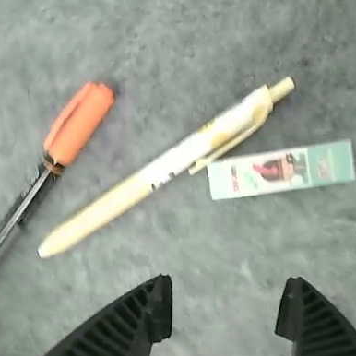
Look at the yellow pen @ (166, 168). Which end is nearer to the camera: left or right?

The right end.

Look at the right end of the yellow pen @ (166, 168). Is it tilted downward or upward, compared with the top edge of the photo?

Upward.

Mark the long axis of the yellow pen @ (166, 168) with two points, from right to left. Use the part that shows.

(295, 85) and (36, 252)

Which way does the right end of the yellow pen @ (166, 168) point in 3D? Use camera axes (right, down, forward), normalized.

x=0.82, y=-0.53, z=-0.21

